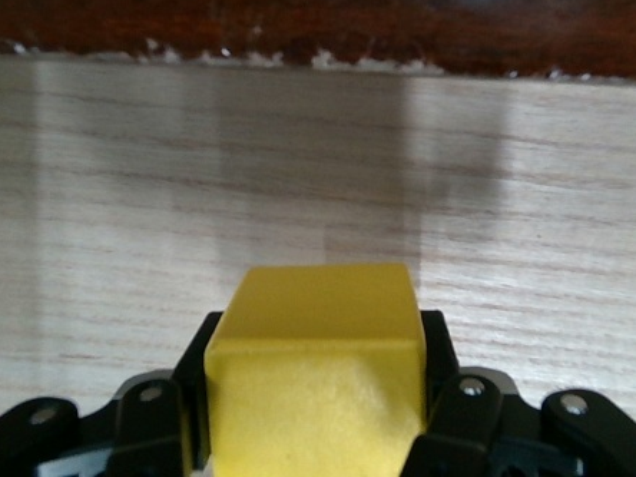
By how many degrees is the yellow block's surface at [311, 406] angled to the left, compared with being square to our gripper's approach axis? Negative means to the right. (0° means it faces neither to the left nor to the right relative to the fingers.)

1

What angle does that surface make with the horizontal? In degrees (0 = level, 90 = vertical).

2°

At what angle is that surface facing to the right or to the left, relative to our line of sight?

6° left

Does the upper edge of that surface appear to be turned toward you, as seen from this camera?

yes

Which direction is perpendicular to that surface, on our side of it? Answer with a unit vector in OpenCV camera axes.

(-0.08, 0.29, -0.95)

